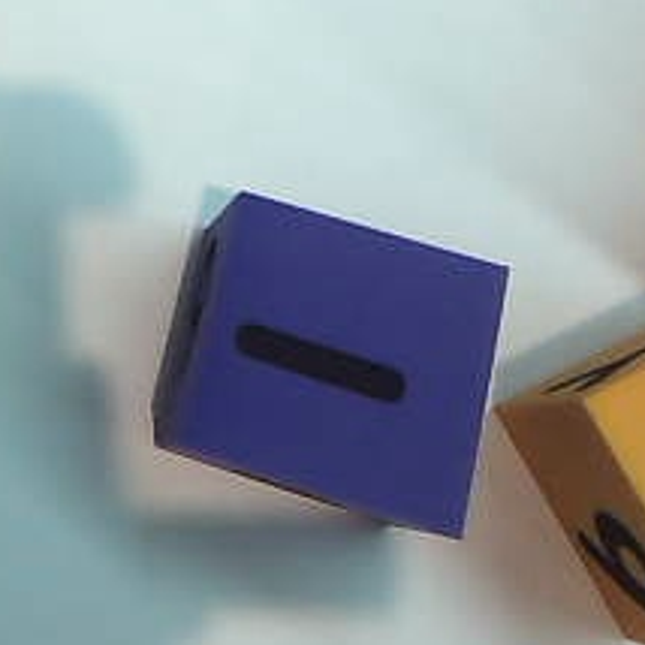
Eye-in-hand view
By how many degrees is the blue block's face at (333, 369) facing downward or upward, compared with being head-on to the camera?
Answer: 3° up
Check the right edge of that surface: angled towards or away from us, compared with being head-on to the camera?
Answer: Away
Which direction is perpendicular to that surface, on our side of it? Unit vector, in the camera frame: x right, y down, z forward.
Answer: x=0.21, y=-0.09, z=-0.97
